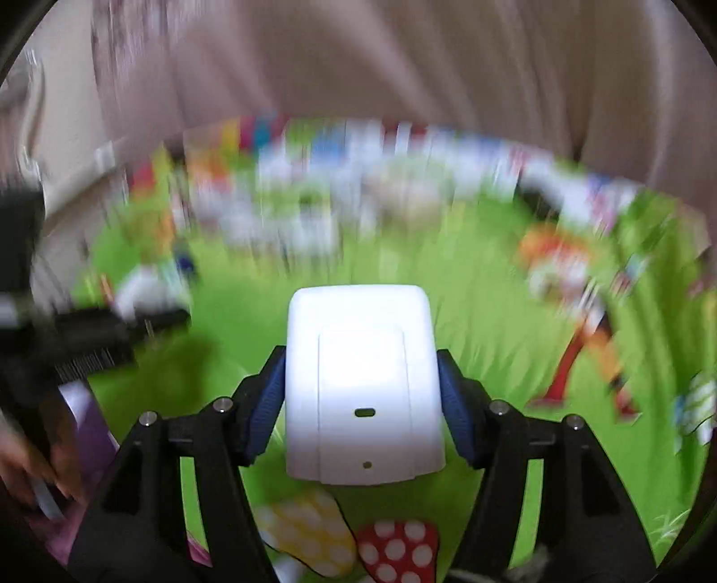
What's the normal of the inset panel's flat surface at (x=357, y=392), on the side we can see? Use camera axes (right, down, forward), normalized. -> (-0.01, -0.46, -0.89)
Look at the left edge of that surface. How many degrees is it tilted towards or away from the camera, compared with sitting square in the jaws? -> 0°
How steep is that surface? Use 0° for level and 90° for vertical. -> 18°
